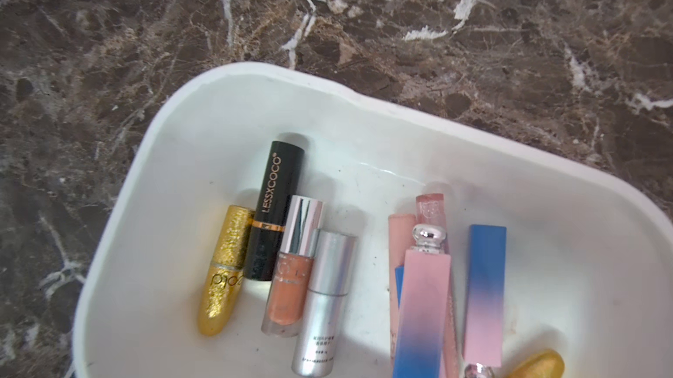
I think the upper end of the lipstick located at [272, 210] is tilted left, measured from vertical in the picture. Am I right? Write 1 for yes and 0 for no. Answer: 0
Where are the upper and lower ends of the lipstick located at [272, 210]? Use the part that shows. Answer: [290, 143] and [253, 280]
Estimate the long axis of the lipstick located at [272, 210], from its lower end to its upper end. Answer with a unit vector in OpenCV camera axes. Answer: (0.26, -0.96, 0.08)
